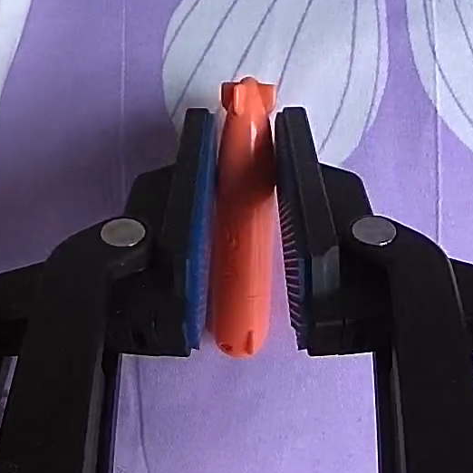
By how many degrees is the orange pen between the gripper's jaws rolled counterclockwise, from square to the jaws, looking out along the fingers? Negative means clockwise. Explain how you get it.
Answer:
Ends: upper 248,78; lower 240,357
Axis, lower to upper (right, down, forward): (0.02, -0.91, -0.42)
Fingers: (0.01, -0.66, 0.75)
Result: -1
